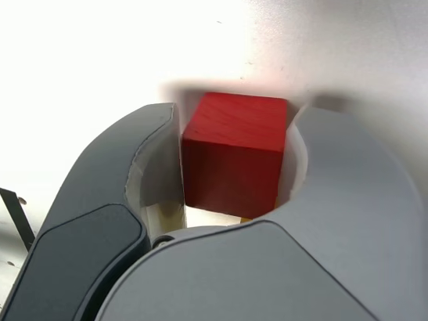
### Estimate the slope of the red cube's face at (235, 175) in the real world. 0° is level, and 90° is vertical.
9 degrees

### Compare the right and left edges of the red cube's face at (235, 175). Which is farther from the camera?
left

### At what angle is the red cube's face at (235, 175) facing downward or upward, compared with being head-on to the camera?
down by 33 degrees

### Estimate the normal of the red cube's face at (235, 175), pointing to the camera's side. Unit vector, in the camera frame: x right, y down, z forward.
x=-0.21, y=0.49, z=-0.84

